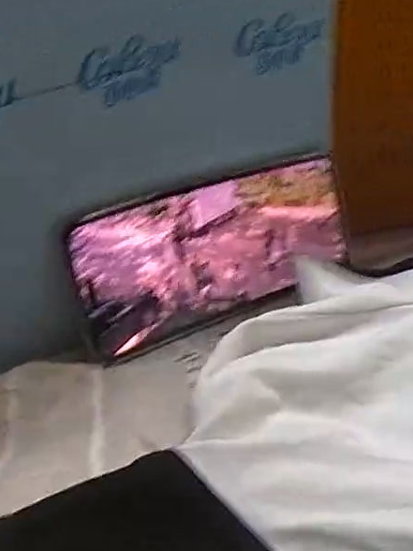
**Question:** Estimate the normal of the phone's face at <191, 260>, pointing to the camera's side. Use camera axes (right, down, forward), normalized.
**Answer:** (0.32, -0.08, -0.95)

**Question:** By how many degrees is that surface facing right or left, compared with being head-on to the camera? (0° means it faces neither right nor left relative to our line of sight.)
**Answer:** Right by 17 degrees.

